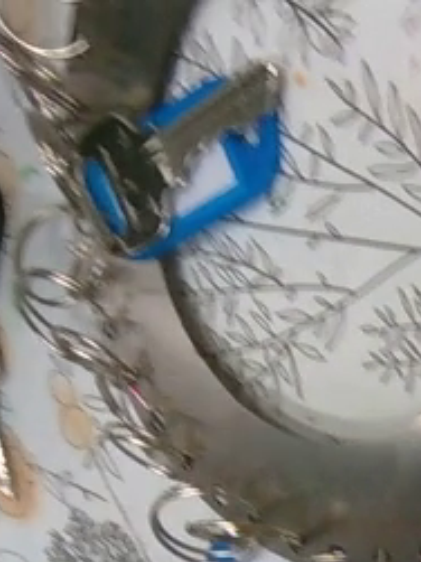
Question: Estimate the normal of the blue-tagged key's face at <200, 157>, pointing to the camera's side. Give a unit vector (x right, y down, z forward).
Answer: (-0.67, 0.05, -0.75)

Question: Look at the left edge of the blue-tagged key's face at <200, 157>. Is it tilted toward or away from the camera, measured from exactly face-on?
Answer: Away

